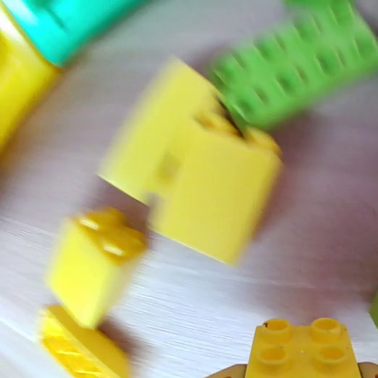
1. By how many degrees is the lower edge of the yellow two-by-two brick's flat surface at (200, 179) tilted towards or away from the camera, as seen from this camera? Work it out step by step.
Normal (right, down, forward): [-0.35, 0.03, -0.94]
Result: 0 degrees
